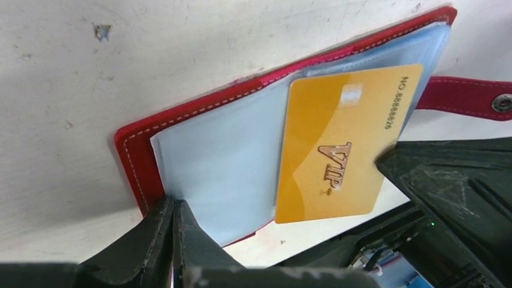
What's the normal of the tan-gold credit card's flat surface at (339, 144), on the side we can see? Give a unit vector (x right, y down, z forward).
x=0.20, y=0.61, z=-0.77

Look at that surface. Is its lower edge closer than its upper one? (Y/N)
N

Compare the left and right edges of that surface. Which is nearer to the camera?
Left

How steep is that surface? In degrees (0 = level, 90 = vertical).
23 degrees

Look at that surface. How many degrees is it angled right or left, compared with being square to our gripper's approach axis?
3 degrees right

